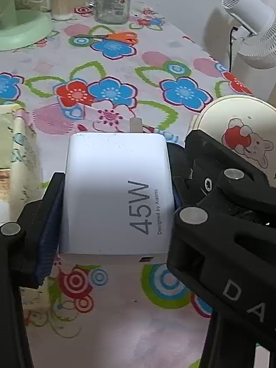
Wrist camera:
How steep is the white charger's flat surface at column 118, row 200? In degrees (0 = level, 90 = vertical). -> 8°
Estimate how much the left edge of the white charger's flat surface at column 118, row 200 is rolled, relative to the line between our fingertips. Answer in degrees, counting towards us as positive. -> -2
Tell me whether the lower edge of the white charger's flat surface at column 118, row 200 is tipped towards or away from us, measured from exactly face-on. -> towards
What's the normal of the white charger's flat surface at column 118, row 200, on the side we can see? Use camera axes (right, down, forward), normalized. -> x=0.05, y=-0.40, z=-0.91
